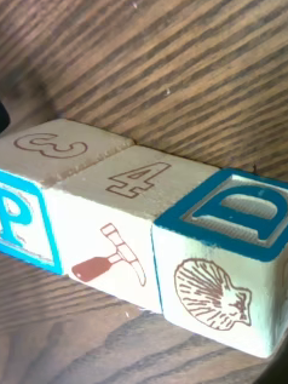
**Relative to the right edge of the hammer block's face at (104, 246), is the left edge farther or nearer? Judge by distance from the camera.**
farther

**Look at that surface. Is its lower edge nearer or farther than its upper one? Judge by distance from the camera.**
farther

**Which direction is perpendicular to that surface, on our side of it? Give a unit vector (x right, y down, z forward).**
[-0.65, 0.43, -0.62]

